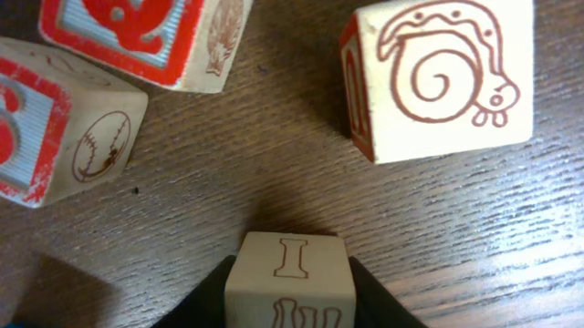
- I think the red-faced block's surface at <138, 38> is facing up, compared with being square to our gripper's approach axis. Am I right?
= Yep
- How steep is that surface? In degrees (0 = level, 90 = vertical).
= 4 degrees
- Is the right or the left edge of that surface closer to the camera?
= Right
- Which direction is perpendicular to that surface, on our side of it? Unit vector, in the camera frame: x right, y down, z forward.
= (-0.11, 0.25, -0.96)
